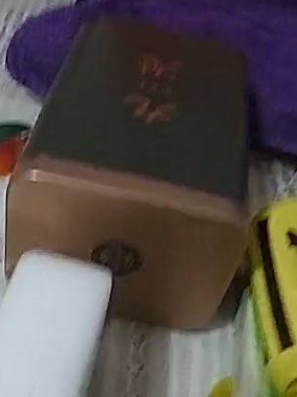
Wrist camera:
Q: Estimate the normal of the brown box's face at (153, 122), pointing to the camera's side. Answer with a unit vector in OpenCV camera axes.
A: [0.18, -0.71, -0.68]
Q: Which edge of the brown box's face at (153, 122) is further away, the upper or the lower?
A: upper
